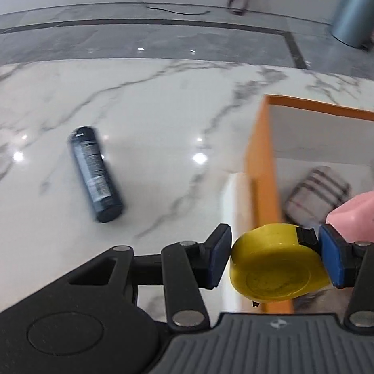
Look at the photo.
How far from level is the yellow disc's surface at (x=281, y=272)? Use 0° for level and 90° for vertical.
63 degrees
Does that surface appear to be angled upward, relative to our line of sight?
no
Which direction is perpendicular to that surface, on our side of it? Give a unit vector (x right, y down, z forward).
(-0.23, 0.49, -0.84)
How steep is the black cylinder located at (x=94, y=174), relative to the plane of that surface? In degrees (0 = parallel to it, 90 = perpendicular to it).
40 degrees
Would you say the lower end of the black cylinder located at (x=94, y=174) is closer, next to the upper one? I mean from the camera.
yes
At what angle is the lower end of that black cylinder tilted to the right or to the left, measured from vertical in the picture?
right by 20 degrees
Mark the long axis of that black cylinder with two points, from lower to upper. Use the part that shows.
(x=113, y=219) and (x=79, y=128)
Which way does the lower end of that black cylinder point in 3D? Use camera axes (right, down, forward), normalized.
(0.48, 0.75, -0.46)
